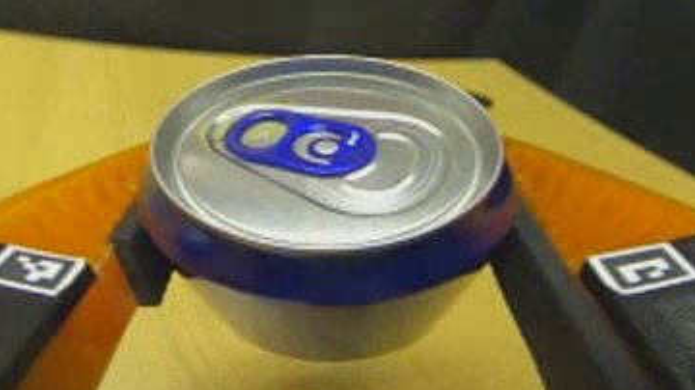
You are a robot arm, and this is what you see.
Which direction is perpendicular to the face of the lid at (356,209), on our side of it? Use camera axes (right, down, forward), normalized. [0.01, -0.54, -0.84]
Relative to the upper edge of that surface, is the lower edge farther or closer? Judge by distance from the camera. closer
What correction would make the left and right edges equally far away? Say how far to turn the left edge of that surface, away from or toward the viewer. turn it 1 deg away from the viewer
